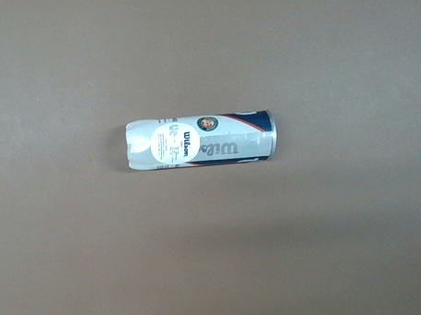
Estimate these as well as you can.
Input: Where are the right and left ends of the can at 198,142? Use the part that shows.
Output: 276,135 and 127,148
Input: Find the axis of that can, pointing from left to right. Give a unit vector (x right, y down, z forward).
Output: (0.98, -0.07, 0.18)
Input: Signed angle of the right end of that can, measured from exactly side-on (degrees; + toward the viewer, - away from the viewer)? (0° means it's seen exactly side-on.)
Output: -9
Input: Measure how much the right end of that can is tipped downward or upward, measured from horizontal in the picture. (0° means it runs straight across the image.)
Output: 5 deg up
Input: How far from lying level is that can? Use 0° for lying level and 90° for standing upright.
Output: 0 deg
